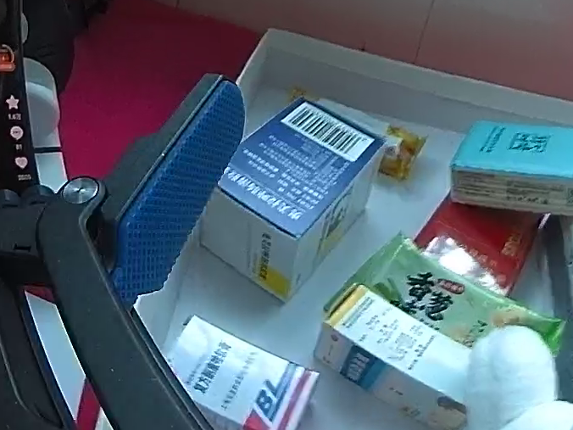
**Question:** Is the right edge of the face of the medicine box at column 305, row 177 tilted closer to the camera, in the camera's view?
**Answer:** No.

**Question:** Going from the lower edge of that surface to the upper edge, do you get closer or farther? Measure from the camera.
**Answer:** Farther.

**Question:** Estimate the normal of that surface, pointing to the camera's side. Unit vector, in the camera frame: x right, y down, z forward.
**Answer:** [0.12, -0.62, -0.77]

